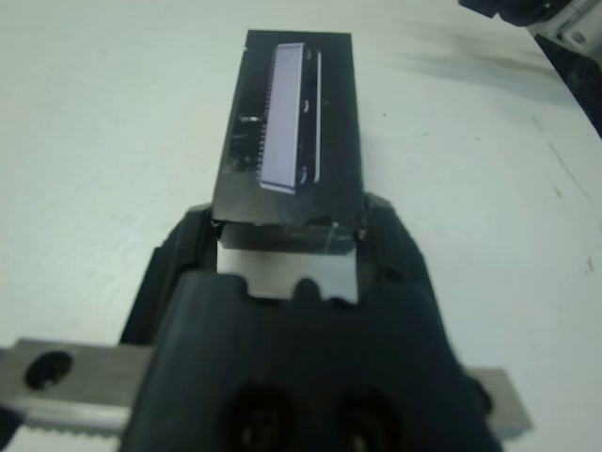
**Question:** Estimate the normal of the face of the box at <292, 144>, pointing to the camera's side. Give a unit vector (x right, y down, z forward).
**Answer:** (0.04, -0.46, -0.89)

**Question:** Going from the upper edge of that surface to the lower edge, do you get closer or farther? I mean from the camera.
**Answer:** closer

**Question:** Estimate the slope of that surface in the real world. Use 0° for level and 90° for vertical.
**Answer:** 6 deg

